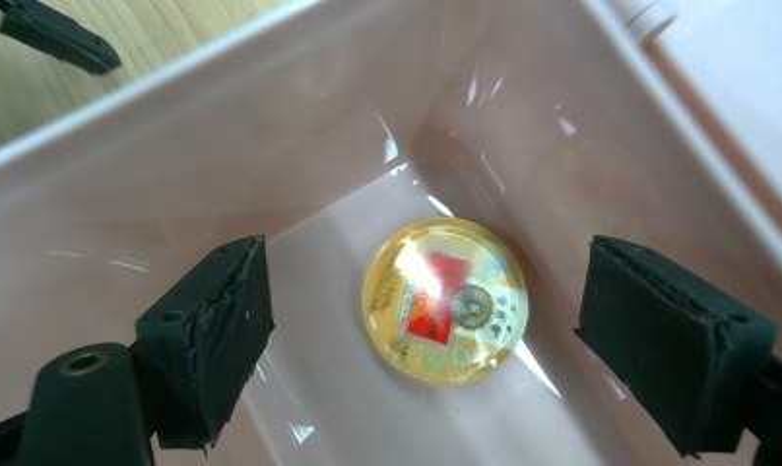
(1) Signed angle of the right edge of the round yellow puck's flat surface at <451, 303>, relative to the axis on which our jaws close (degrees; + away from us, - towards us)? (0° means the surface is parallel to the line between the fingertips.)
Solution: -2
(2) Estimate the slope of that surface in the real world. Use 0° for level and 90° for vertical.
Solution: 2°
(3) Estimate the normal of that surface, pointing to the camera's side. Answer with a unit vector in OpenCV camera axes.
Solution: [-0.03, -0.13, -0.99]
